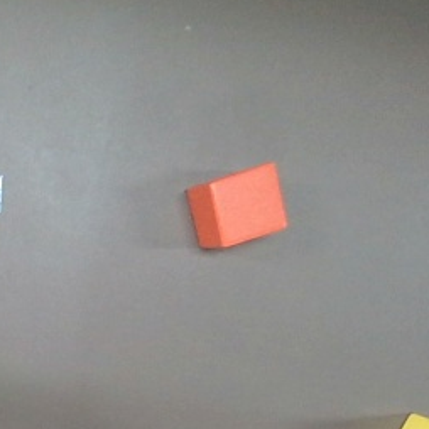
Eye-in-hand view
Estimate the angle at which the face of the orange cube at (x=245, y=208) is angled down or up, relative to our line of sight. Down by 2 deg.
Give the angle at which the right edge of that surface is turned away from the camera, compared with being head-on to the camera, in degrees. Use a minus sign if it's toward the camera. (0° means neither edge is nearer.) 22
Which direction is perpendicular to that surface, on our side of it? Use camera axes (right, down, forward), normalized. x=0.34, y=0.03, z=-0.94
